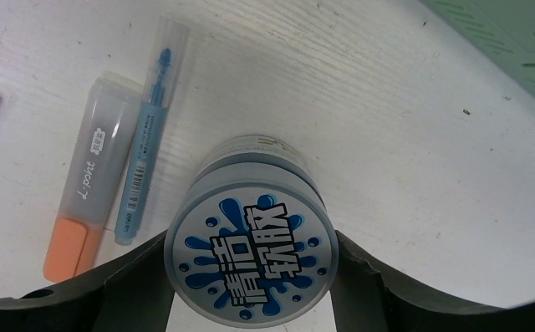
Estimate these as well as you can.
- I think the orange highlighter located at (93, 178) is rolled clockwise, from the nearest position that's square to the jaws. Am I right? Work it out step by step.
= Ends: upper (126, 78); lower (60, 282)
Axis, lower to upper (right, down, forward): (0.41, -0.90, -0.12)
Fingers: (0.01, -0.70, 0.71)
Result: Yes.
